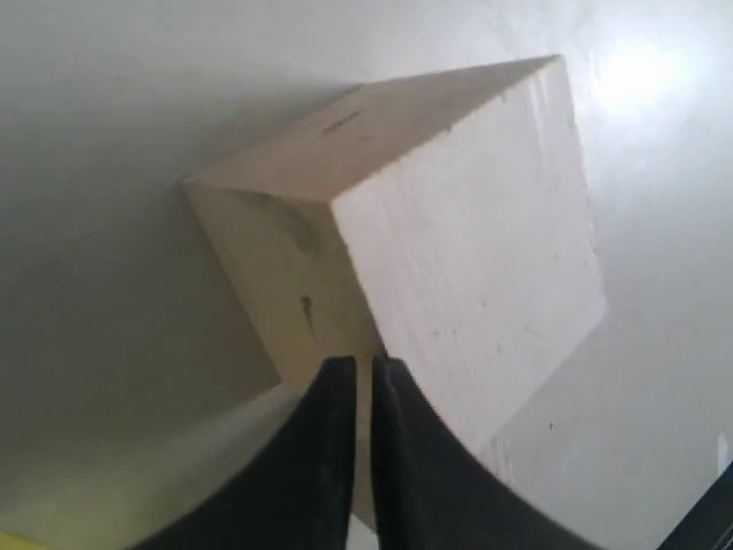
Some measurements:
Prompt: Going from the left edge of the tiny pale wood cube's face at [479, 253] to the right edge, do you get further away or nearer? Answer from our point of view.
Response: Further away.

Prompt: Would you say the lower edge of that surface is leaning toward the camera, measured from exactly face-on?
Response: No.

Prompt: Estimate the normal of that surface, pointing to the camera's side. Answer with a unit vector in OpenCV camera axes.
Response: x=0.61, y=0.17, z=-0.77

